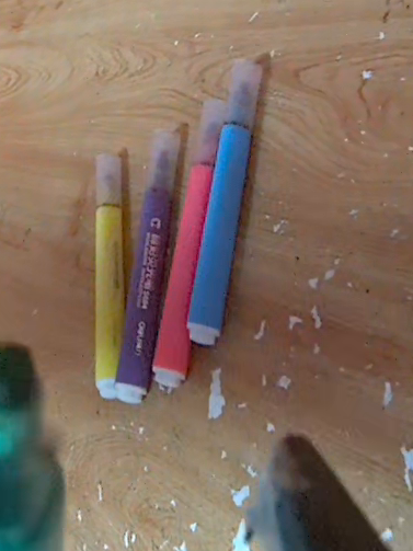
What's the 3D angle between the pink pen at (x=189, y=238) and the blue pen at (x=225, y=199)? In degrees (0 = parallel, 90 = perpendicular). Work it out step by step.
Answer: Ends: upper (x=213, y=97); lower (x=162, y=388)
Axis, lower to upper (right, down, forward): [0.19, -0.96, 0.23]
Other ends: upper (x=249, y=60); lower (x=201, y=345)
Other axis, lower to upper: [0.20, -0.95, 0.23]
Result: 1°.
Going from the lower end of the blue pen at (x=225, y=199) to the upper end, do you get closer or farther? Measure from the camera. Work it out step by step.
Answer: Ends: upper (x=249, y=60); lower (x=201, y=345)
Axis, lower to upper (right, down, forward): [0.20, -0.95, 0.23]
Result: Farther.
